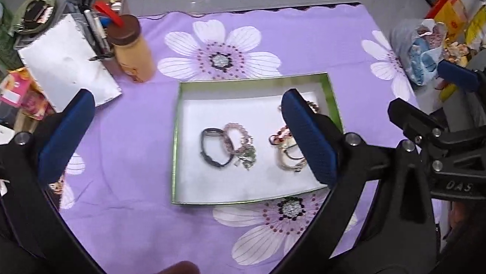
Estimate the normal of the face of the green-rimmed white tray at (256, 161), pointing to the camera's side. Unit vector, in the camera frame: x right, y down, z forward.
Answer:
x=0.14, y=-0.26, z=-0.96
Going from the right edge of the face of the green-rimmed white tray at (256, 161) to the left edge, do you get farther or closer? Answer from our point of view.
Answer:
Closer
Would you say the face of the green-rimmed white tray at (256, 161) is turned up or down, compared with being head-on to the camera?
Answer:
Up
